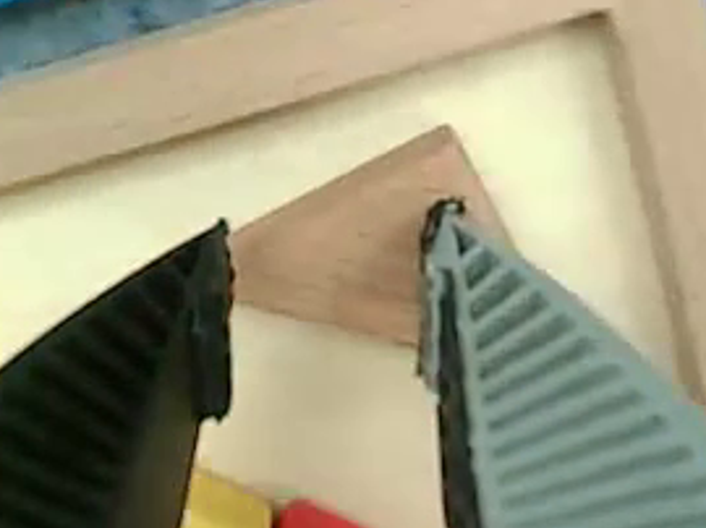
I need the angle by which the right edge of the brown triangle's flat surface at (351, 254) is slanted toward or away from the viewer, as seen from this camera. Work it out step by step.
Normal (right, down, forward): x=-0.07, y=0.41, z=-0.91
Result: 4 deg toward

